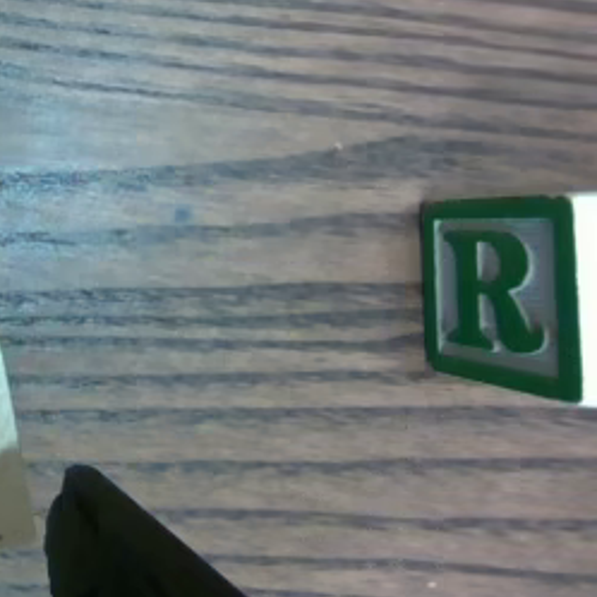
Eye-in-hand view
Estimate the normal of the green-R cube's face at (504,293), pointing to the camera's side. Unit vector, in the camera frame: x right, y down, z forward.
x=-0.87, y=0.05, z=-0.49

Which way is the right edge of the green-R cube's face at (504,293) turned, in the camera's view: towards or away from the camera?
Towards.

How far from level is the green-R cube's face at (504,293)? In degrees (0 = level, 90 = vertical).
89°.

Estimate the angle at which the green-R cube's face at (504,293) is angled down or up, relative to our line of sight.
5° down.

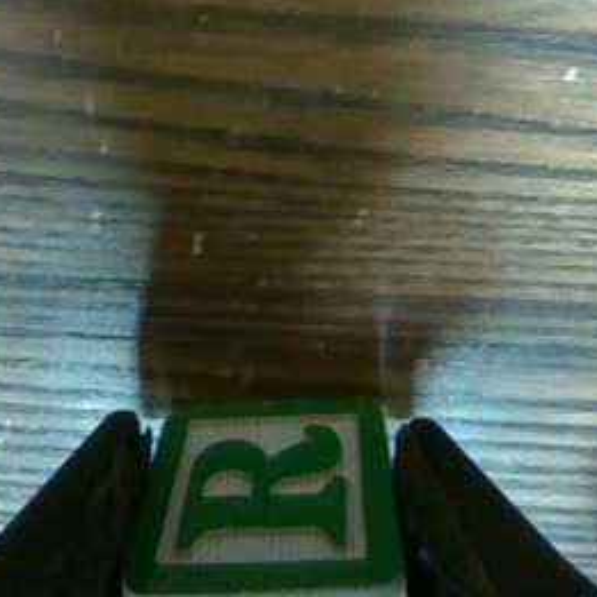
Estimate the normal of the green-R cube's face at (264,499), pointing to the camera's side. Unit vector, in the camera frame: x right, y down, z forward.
x=-0.06, y=-0.86, z=-0.50

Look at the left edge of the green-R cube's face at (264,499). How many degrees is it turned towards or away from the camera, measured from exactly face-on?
7° away.

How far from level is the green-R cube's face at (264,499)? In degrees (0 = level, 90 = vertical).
89°.

